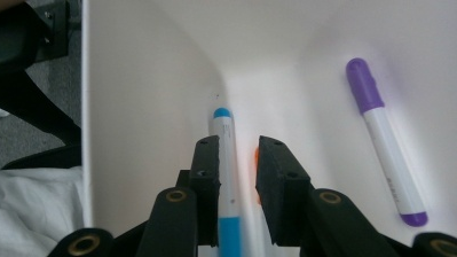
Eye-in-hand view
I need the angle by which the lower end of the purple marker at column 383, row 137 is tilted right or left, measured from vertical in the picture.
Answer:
21° right
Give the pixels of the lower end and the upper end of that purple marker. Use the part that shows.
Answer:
column 418, row 226 and column 352, row 59
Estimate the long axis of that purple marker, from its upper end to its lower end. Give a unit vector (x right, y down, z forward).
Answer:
x=0.22, y=0.94, z=-0.27
